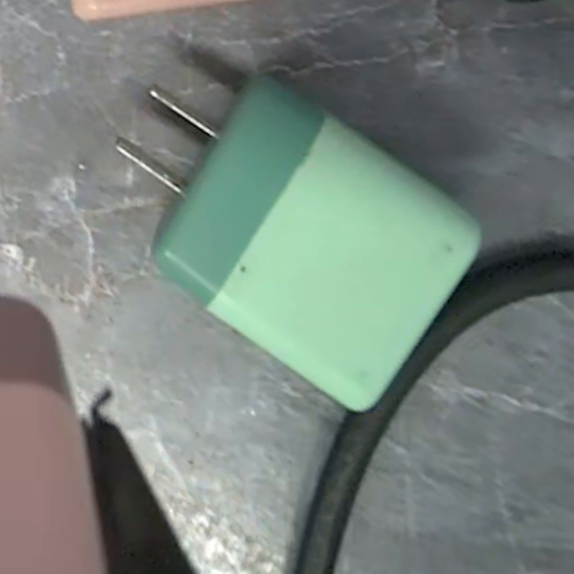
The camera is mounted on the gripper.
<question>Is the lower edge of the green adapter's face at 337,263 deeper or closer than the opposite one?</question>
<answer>deeper</answer>
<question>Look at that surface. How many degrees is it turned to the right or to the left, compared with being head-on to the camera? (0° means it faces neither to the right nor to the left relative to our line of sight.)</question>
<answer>right by 7 deg</answer>
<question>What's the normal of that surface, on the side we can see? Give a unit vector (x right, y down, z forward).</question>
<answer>x=0.08, y=0.30, z=-0.95</answer>
